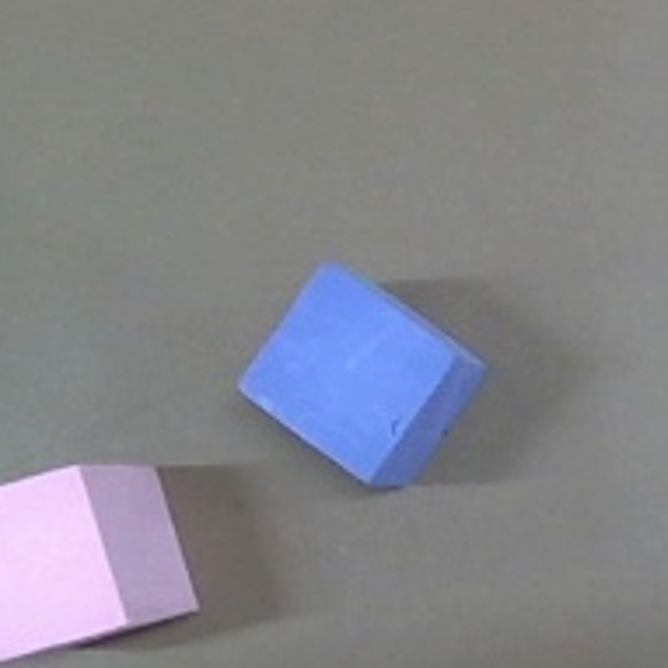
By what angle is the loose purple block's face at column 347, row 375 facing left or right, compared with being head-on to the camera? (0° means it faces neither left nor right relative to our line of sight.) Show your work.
Normal (right, down, forward): x=-0.33, y=-0.06, z=-0.94
Result: 18 deg left

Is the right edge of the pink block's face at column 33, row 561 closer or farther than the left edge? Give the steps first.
Normal (right, down, forward): x=-0.35, y=-0.08, z=-0.93
Result: closer

